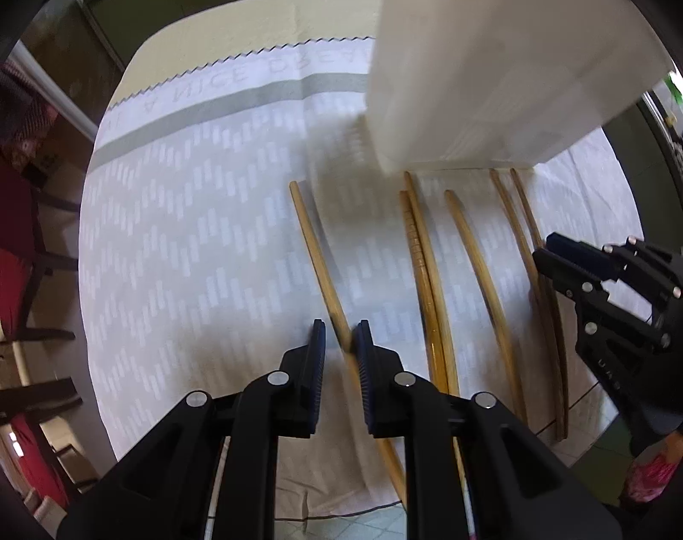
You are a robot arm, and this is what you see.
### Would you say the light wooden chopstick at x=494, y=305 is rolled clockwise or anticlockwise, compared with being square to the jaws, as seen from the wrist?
Anticlockwise

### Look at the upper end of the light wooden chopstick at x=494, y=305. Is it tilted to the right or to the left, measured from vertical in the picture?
To the left

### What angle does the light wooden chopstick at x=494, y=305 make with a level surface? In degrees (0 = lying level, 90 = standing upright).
0°

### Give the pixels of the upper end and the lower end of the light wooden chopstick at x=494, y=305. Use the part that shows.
x=445, y=191 and x=522, y=425

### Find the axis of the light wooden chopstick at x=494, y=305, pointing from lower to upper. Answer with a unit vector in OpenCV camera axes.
x=-0.39, y=-0.92, z=0.09

